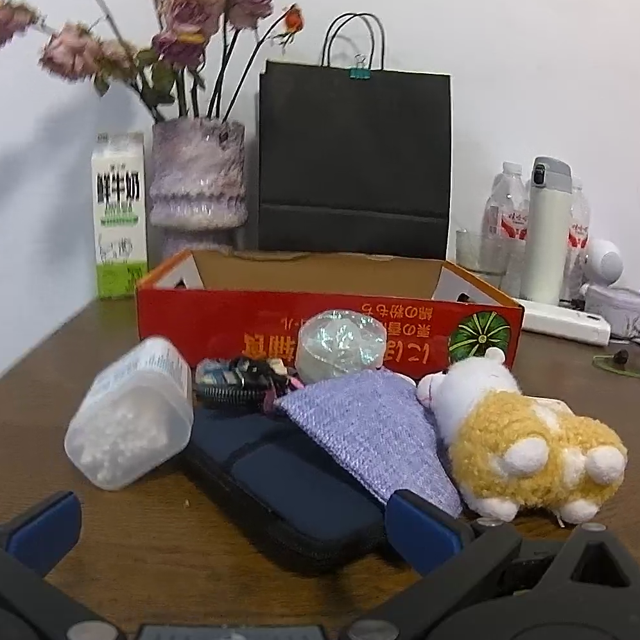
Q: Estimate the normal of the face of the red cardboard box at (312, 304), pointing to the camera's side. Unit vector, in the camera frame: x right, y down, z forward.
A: (0.06, 0.33, -0.94)
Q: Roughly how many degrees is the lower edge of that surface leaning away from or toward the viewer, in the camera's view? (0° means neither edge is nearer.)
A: away by 17 deg
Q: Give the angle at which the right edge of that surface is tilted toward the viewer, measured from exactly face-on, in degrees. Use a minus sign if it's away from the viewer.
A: -3
